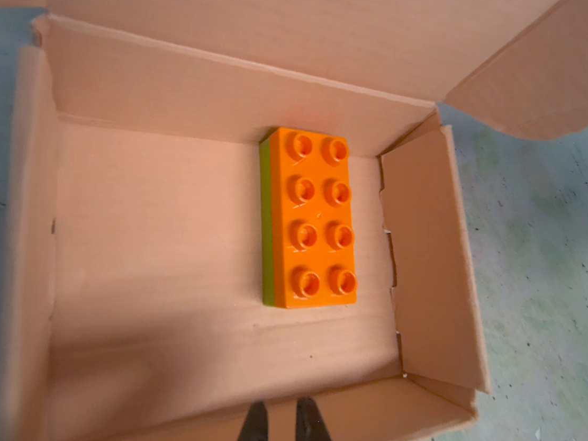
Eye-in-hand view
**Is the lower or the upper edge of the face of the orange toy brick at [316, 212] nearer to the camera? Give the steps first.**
Normal (right, down, forward): (0.44, -0.19, -0.88)
Result: Lower

